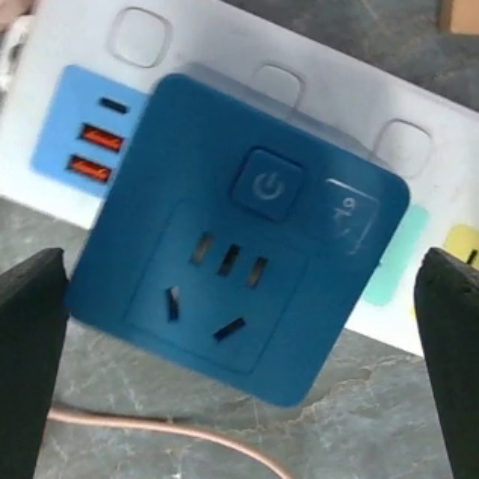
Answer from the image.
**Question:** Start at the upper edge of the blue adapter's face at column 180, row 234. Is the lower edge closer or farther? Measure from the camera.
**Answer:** farther

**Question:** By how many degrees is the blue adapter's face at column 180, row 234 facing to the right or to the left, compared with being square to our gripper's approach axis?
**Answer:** right by 1 degree

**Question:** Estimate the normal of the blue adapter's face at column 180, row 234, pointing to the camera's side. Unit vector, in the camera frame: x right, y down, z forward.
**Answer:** x=0.00, y=0.28, z=-0.96

